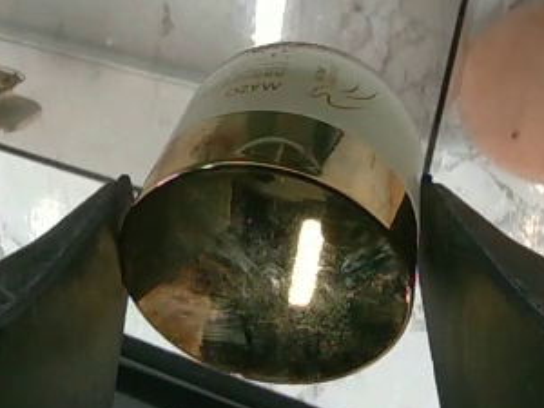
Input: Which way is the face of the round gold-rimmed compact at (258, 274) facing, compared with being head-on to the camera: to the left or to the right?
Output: Left.
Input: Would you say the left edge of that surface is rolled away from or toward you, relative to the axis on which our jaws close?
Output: Away.
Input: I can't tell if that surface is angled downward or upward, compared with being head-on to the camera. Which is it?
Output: Down.
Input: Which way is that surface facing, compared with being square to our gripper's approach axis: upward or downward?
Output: Up.
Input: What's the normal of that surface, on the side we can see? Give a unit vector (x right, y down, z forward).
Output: [-0.21, 0.52, -0.83]
